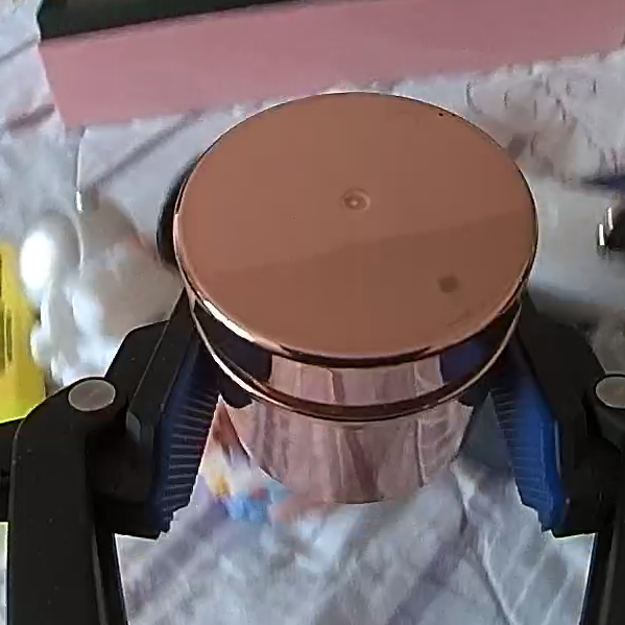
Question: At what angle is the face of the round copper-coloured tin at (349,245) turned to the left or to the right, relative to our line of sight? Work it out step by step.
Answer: Normal (right, down, forward): x=-0.05, y=-0.48, z=-0.88
Result: 0°

